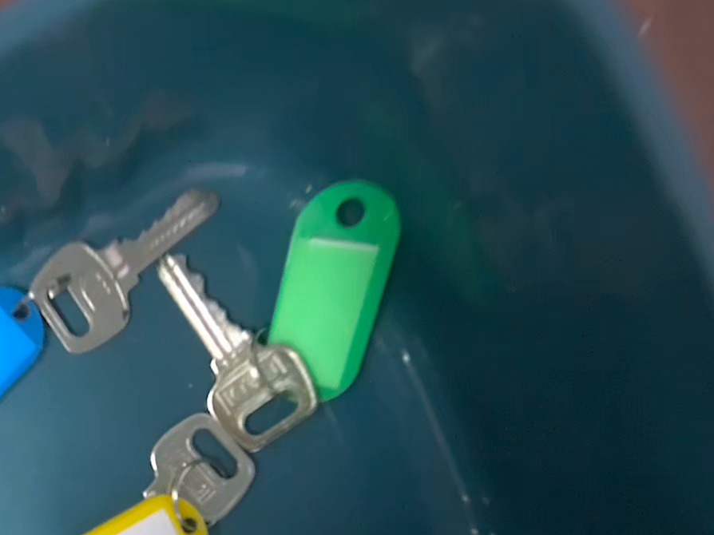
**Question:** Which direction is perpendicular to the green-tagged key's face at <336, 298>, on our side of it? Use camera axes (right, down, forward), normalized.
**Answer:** x=0.28, y=0.06, z=-0.96

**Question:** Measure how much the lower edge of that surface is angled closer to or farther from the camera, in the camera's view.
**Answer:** 6° farther

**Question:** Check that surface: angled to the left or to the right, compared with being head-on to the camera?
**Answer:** Right

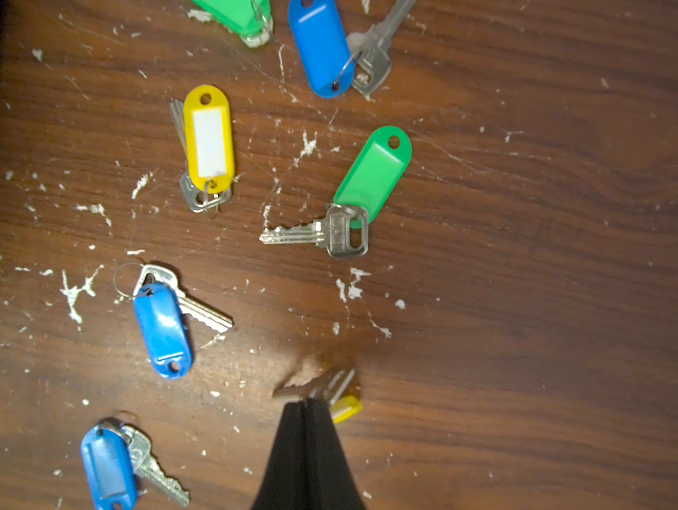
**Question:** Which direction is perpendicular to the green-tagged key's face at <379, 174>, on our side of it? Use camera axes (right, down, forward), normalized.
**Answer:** x=0.05, y=0.05, z=-1.00

